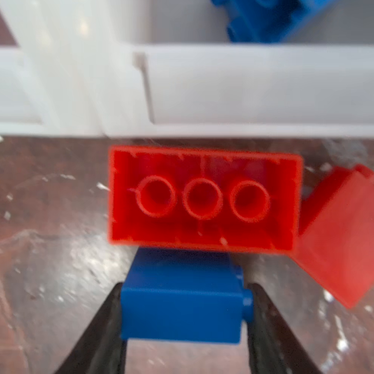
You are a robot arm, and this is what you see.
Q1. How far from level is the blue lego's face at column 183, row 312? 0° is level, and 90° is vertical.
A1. 3°.

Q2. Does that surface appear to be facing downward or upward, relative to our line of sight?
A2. Downward.

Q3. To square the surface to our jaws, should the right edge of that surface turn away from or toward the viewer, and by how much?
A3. 0°.

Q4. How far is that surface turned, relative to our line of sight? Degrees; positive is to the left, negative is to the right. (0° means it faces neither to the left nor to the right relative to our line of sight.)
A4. -1

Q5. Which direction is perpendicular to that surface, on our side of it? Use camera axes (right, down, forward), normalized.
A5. (0.02, 0.23, -0.97)

